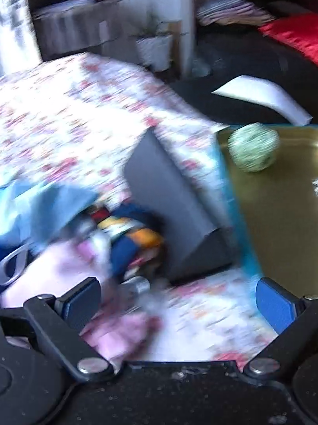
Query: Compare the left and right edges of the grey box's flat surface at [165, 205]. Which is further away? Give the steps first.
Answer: Normal (right, down, forward): (-0.79, -0.20, -0.58)
Result: the left edge
